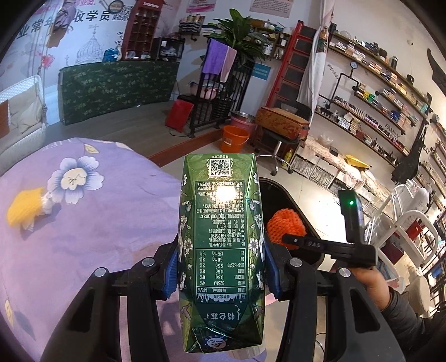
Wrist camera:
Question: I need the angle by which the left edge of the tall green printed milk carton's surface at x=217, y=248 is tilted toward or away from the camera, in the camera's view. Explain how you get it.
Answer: Normal (right, down, forward): (-0.01, -0.41, -0.91)
Result: away from the camera by 2 degrees

